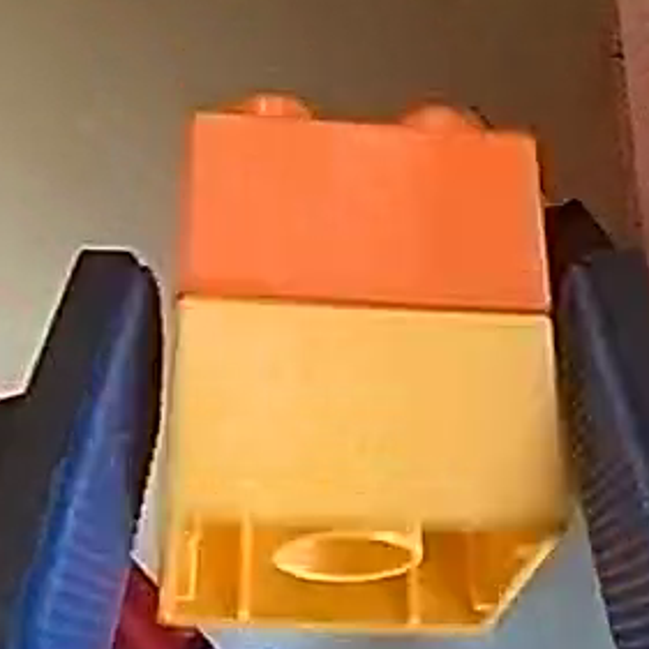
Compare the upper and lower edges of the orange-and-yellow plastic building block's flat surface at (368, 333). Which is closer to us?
lower

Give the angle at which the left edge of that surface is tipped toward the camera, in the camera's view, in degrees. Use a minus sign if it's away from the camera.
2

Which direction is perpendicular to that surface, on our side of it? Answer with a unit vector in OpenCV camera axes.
x=0.01, y=-0.37, z=-0.93

